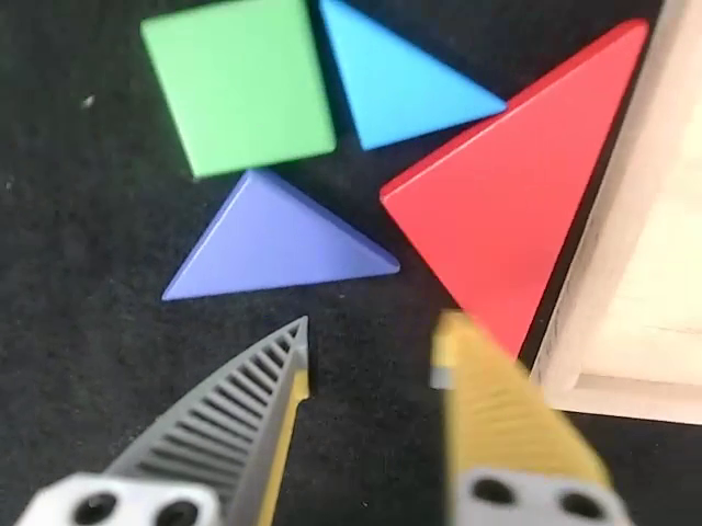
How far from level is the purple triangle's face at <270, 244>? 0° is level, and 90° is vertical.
4 degrees
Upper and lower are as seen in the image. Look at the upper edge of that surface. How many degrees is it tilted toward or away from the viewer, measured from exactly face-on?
toward the viewer by 26 degrees
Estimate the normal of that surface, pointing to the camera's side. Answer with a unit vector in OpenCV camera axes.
(0.04, 0.46, -0.88)
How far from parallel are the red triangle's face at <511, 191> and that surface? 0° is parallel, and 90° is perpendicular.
2 degrees
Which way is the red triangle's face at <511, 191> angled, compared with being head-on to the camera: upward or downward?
downward
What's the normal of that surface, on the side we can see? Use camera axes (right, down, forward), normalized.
(0.01, 0.46, -0.89)
